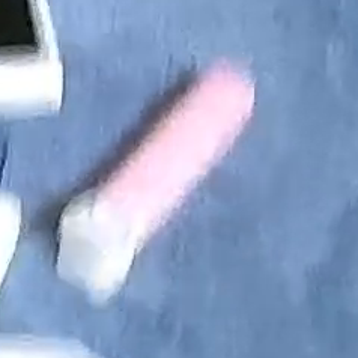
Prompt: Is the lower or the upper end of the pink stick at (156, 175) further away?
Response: upper

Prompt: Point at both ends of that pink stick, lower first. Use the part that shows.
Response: (65, 280) and (243, 67)

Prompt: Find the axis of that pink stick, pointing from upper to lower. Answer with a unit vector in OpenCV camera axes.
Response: x=-0.57, y=0.66, z=-0.48

